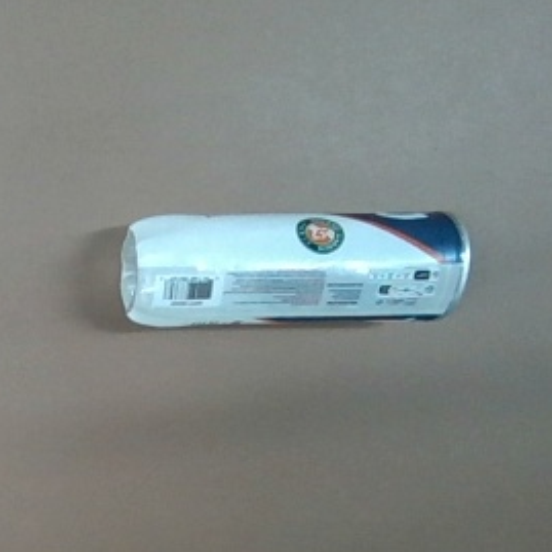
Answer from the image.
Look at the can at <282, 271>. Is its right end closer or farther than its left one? Farther
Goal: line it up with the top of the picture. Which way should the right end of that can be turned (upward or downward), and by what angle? Turn it 1° down
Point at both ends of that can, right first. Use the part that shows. <469, 266> and <121, 275>
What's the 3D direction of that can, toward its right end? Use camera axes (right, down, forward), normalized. (0.94, 0.00, 0.35)
